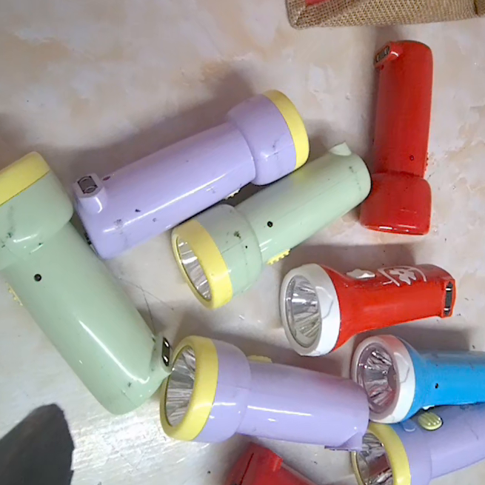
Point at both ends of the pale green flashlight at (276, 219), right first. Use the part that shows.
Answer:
(364, 162) and (185, 279)
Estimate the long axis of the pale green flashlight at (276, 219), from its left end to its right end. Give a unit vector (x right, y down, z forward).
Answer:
[0.78, -0.47, 0.40]
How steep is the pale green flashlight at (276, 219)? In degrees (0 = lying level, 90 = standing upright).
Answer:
6 degrees.
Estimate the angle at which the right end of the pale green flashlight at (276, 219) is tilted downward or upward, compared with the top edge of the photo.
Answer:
33 degrees up.
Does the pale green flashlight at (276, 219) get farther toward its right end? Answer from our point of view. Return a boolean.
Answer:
True
